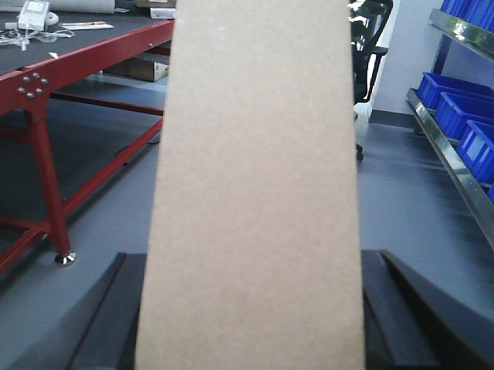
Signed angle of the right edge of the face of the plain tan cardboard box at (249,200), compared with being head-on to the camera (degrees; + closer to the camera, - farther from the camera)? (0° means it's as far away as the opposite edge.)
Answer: -2
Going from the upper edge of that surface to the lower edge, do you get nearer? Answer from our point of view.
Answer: Yes
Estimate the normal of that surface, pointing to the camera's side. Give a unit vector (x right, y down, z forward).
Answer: [0.03, -0.19, -0.98]
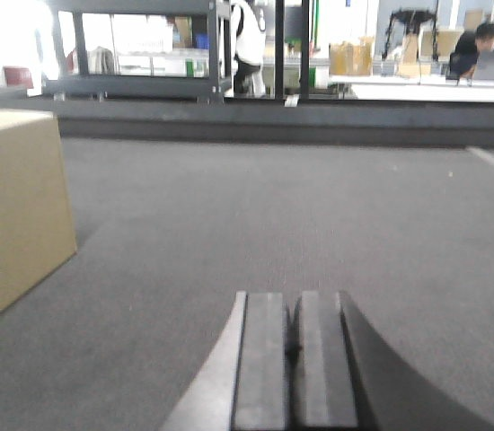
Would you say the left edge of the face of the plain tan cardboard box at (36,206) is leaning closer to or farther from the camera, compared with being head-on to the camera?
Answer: Closer
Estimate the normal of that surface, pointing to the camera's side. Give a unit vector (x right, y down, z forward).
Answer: [0.98, 0.02, -0.21]
